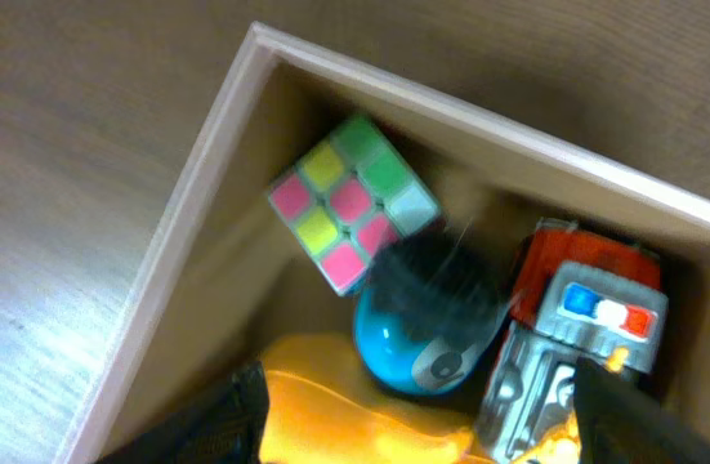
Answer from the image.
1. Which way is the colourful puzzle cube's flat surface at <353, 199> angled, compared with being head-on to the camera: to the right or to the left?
Left.
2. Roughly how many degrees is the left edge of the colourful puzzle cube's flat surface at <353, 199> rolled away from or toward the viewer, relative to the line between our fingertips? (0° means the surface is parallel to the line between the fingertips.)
Away by 7°.
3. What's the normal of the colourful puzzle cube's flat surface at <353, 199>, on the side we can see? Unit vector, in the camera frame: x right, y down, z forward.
[-0.26, -0.06, -0.96]
